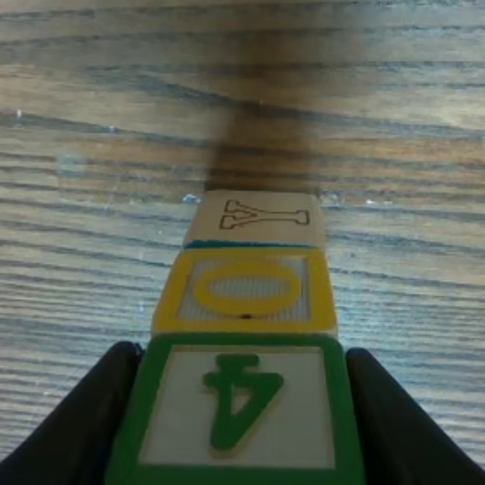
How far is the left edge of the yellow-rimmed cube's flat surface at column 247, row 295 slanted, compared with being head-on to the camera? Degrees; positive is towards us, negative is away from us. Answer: 1
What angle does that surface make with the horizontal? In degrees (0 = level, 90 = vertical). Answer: 88°
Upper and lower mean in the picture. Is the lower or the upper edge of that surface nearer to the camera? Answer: Lower
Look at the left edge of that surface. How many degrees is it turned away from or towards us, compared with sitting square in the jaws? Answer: Towards by 1°
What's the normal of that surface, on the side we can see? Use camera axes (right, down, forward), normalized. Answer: [0.00, -0.89, -0.45]
